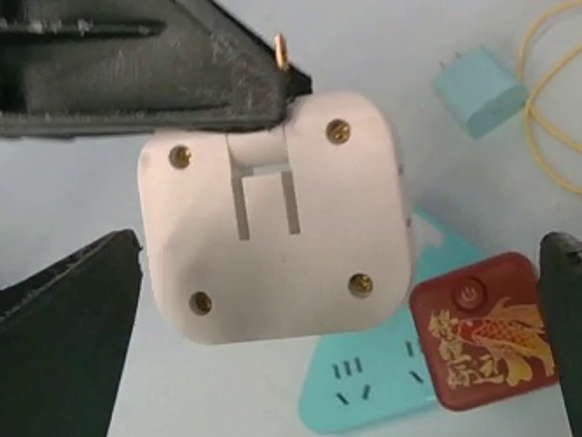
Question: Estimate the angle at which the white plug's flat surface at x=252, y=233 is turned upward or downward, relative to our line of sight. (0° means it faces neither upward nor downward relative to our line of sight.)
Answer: Down by 7°

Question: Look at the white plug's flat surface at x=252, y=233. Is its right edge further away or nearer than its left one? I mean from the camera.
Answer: Nearer

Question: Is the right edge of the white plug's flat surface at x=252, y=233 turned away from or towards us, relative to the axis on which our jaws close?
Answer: Towards

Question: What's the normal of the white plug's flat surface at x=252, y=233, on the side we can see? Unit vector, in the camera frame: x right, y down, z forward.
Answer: [-0.25, 0.10, -0.96]

